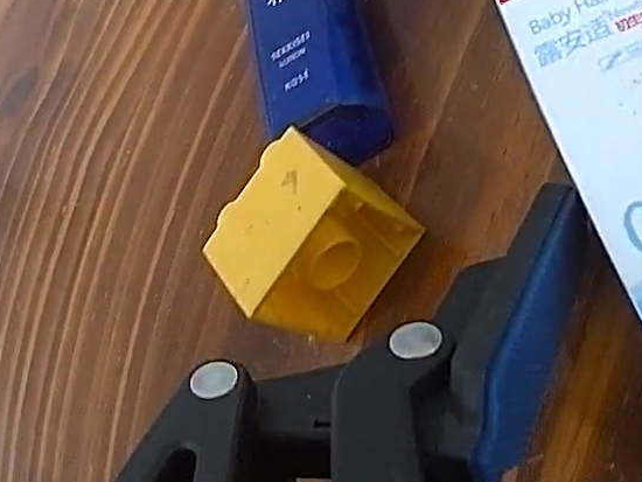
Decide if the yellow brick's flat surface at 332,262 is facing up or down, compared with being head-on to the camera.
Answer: down
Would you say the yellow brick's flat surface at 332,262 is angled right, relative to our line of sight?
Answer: yes
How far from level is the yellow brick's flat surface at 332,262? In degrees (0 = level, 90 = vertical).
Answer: 85 degrees
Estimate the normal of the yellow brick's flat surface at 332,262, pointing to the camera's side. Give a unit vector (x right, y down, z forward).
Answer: [0.51, 0.57, -0.65]
